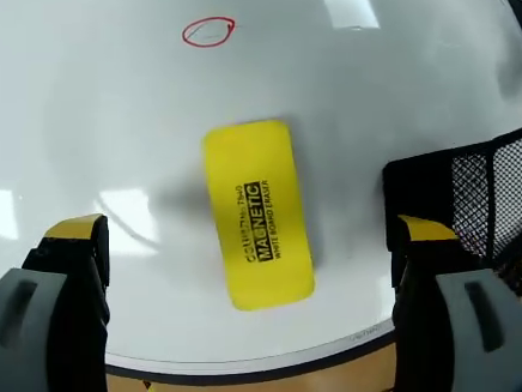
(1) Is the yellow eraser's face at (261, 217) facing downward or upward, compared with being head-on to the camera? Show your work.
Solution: Normal (right, down, forward): [0.05, 0.09, -0.99]
Result: downward
